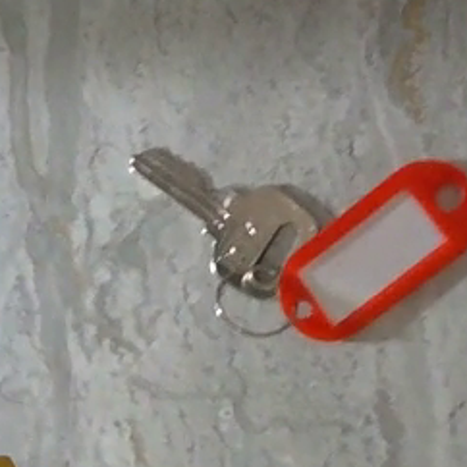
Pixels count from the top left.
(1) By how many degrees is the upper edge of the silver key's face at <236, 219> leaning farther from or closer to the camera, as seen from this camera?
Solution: 11° farther from the camera
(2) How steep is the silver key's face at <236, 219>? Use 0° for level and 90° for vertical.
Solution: 1°
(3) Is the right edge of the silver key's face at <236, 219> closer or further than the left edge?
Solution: closer
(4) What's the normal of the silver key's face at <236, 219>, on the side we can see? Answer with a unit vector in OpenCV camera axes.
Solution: [-0.45, -0.15, -0.88]
